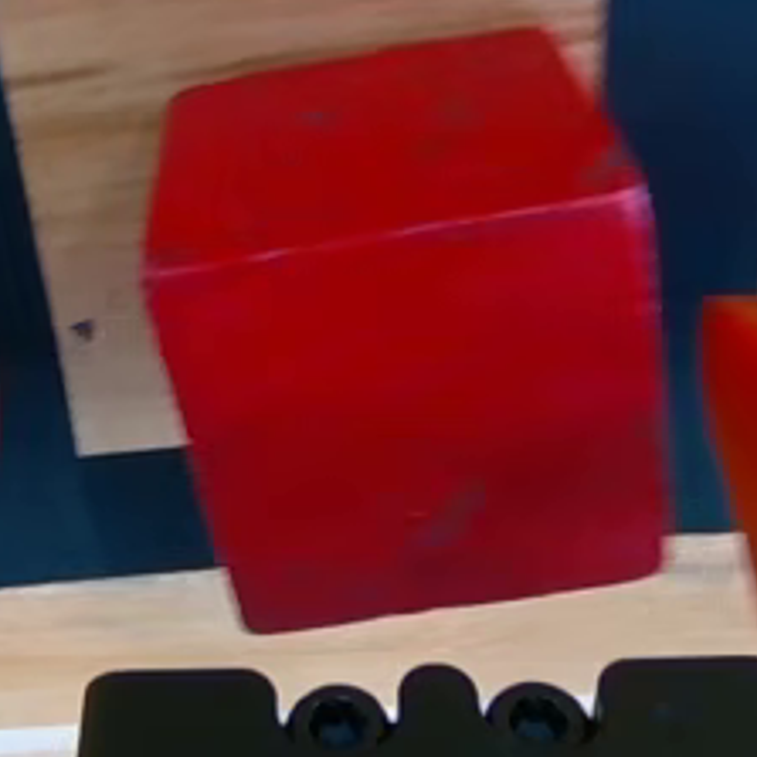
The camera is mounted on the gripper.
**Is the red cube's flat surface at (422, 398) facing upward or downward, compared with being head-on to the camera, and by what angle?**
32 deg downward.

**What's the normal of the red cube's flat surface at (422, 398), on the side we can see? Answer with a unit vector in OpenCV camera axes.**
x=0.08, y=0.51, z=-0.85

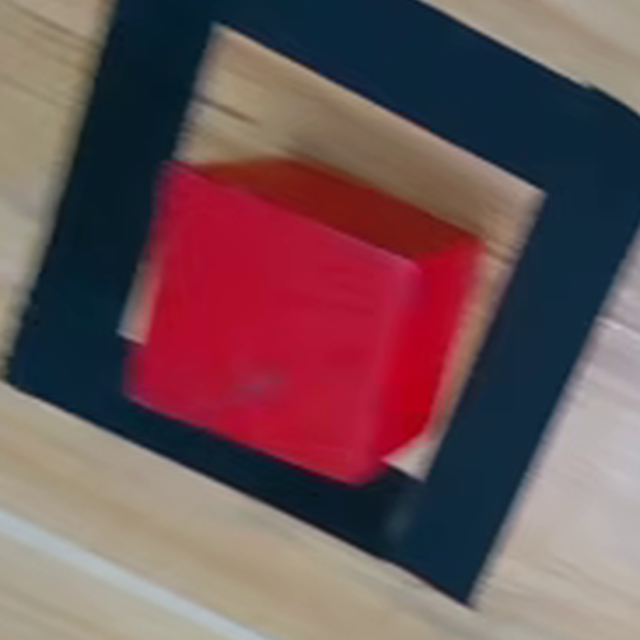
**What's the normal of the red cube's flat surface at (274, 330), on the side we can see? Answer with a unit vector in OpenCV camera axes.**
x=-0.41, y=0.16, z=-0.90

